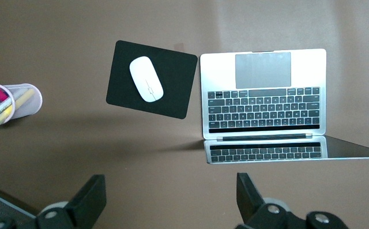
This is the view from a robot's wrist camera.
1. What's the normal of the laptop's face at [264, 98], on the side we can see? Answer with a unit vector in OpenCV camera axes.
[-0.03, 0.16, -0.99]
